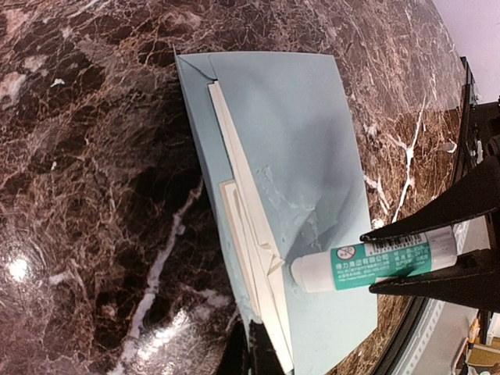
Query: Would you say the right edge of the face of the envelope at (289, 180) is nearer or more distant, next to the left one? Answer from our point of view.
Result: more distant
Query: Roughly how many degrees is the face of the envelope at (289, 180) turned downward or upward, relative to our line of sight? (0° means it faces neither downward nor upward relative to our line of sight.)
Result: 3° upward
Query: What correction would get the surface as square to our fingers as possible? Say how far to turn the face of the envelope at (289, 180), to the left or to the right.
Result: turn it 33° to the left
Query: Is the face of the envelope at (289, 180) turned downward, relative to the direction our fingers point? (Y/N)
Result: N
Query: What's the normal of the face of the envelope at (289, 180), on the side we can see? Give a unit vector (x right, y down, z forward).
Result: [0.51, -0.02, -0.86]
